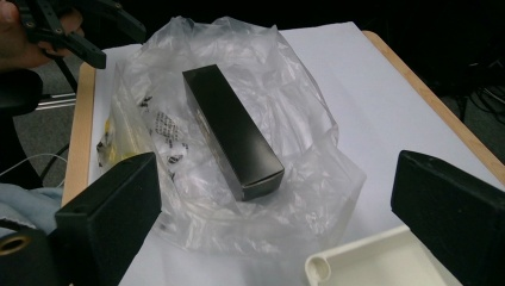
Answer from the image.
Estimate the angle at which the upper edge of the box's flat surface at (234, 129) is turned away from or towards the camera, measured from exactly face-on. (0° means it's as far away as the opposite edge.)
away from the camera by 40°
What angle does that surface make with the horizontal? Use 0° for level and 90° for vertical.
4°
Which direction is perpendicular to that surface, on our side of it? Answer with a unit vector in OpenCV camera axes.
[0.07, -0.60, -0.80]
